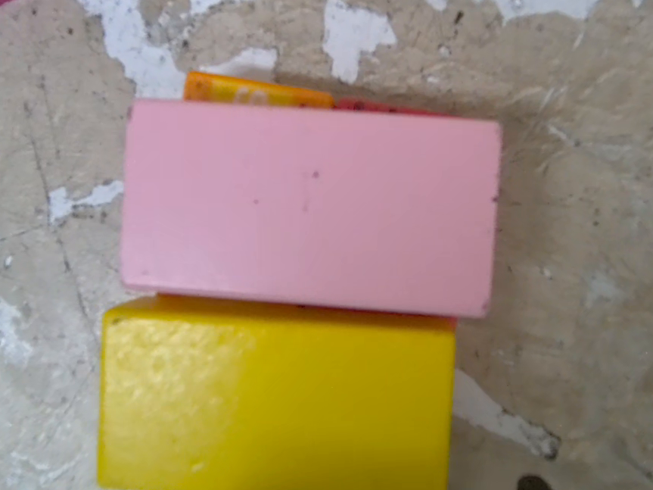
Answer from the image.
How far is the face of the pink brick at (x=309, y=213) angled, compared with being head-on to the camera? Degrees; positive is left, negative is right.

9

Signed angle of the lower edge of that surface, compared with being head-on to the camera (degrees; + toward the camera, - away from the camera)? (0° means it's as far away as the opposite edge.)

-1

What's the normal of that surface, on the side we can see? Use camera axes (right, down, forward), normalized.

(-0.12, 0.08, -0.99)

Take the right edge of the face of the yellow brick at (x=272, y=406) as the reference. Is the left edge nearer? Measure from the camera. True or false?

false

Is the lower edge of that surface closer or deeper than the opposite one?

deeper

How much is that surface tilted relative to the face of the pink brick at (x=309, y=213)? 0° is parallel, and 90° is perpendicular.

1 degree

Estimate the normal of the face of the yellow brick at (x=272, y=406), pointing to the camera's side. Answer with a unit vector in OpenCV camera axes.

(-0.12, 0.09, -0.99)

